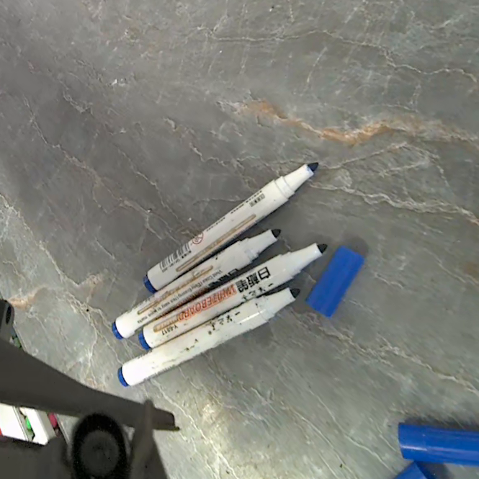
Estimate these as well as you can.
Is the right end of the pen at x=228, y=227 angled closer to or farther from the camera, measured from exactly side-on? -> closer
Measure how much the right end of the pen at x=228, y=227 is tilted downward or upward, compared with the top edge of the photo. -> up by 36 degrees
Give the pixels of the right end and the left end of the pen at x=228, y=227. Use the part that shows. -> x=316, y=163 and x=146, y=287
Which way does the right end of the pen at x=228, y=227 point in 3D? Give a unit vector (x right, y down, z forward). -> [0.80, -0.56, -0.22]
